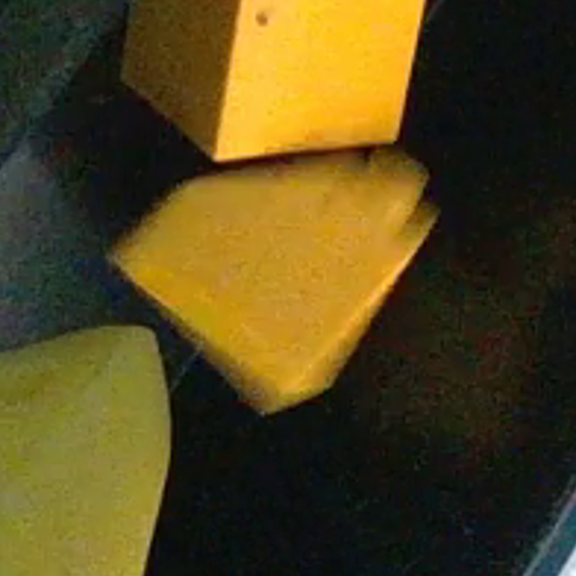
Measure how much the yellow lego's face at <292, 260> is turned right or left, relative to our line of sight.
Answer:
Right by 7 degrees.
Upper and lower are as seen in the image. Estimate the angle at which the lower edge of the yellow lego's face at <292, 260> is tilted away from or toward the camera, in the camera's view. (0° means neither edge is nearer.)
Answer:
Toward the camera by 21 degrees.
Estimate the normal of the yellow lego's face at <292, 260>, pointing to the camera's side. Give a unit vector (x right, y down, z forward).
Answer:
(0.10, -0.33, -0.94)
